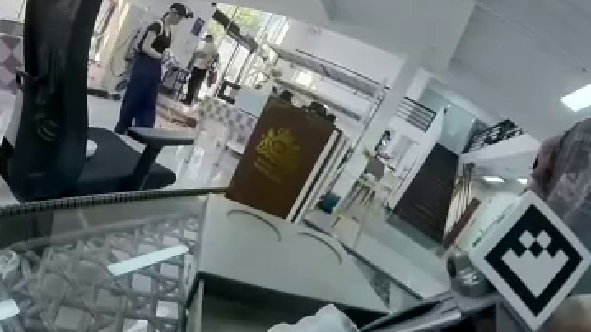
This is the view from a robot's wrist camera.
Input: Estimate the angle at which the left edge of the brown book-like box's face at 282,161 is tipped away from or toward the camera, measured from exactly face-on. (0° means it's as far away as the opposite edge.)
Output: 29° away
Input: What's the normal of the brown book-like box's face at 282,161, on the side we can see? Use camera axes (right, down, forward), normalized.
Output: x=-0.44, y=-0.10, z=-0.89
